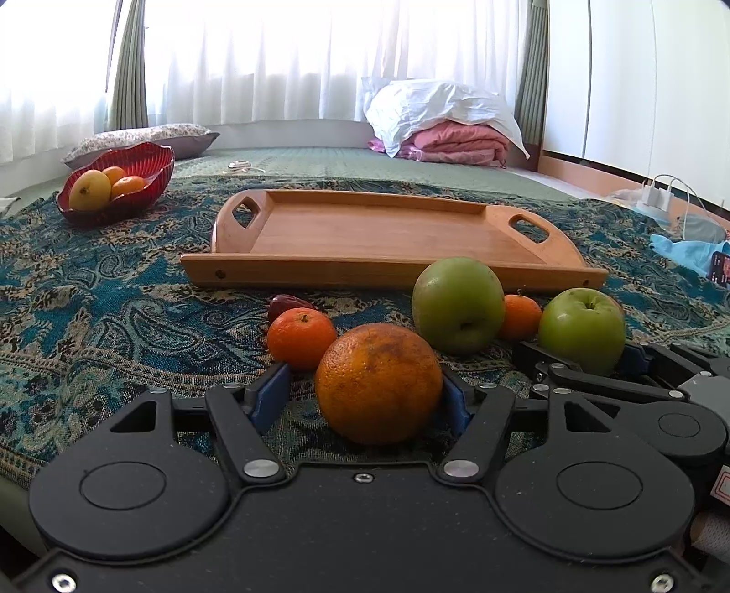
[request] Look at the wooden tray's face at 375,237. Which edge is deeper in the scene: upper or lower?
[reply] Upper
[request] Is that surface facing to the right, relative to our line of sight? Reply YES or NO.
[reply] YES
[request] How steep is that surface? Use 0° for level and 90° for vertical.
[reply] 1°
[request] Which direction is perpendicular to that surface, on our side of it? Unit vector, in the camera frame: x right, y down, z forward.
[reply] x=0.08, y=-0.88, z=-0.46
